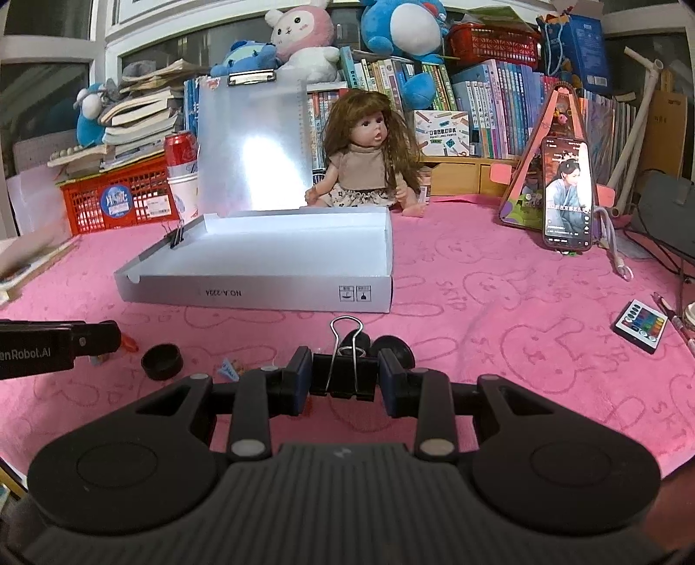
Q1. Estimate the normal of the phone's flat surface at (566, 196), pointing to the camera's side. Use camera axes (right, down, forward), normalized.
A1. (-0.44, 0.01, -0.90)

